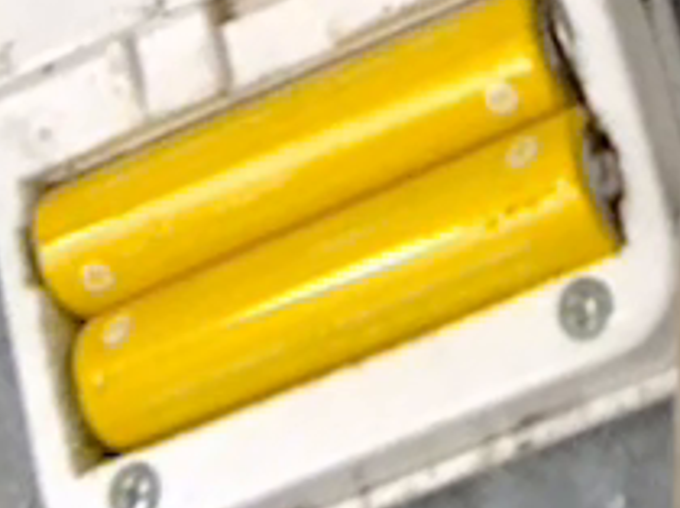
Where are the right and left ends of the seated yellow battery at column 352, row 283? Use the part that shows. column 612, row 169 and column 77, row 404
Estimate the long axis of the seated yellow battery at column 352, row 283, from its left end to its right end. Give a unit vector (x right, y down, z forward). x=0.86, y=-0.35, z=-0.38
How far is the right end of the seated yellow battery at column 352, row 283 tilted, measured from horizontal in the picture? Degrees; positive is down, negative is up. -24
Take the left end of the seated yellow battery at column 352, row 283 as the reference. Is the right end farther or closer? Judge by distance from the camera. closer
